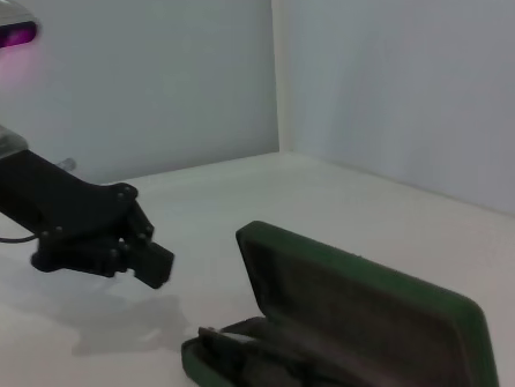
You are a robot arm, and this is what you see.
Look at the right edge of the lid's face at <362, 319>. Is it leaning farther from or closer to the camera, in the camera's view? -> closer
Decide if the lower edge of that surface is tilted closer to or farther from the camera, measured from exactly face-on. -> farther
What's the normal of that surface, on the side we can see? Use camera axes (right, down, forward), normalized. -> (-0.73, 0.45, -0.52)
